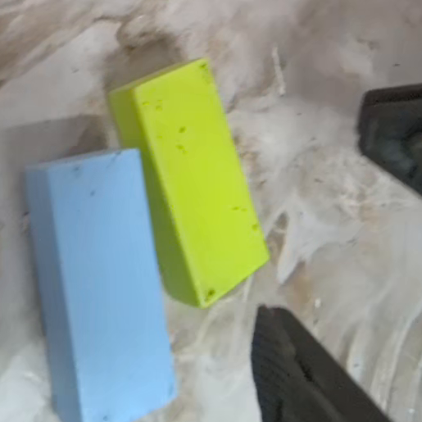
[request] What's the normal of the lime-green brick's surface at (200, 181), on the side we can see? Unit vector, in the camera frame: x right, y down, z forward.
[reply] (0.67, 0.05, -0.74)
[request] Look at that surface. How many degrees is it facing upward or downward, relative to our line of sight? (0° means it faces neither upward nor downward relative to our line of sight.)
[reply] 1° down.
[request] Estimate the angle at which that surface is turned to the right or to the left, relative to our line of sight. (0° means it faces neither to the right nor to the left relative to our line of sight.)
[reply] 41° right.
